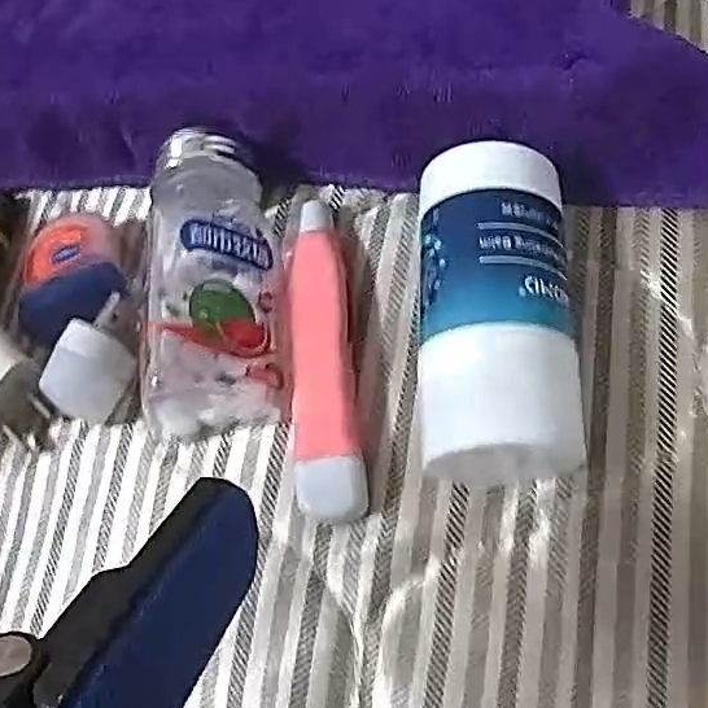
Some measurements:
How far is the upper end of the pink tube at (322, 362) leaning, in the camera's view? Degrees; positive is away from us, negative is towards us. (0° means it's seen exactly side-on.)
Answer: 26
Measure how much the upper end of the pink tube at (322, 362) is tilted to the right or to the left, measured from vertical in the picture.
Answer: 3 degrees left
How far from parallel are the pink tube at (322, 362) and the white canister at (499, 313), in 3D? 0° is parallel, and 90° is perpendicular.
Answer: 6 degrees
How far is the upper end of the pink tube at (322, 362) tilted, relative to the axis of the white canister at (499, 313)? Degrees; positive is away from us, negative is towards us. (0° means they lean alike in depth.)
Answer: 5
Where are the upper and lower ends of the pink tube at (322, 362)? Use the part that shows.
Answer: (318, 198) and (334, 525)
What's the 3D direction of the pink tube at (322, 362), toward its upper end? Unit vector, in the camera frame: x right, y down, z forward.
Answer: (-0.05, -0.90, 0.44)
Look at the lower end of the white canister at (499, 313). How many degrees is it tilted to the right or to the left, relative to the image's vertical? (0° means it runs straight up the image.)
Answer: 3 degrees right
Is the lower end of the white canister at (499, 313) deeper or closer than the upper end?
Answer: closer
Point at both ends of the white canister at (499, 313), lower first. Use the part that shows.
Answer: (509, 486) and (491, 141)
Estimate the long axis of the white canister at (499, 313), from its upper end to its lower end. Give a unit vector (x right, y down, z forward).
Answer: (-0.03, 0.93, -0.36)
